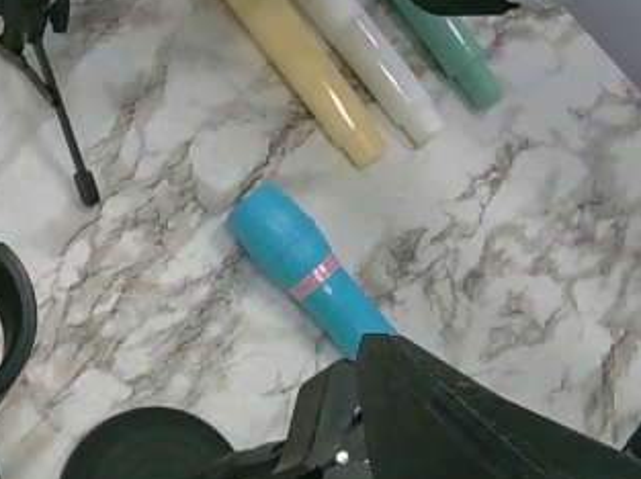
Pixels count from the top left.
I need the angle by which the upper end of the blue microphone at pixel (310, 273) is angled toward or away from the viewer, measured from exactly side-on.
11 deg toward.
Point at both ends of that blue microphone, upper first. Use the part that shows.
(244, 199) and (377, 348)
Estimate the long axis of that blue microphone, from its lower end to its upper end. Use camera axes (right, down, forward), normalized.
x=-0.65, y=-0.74, z=-0.17
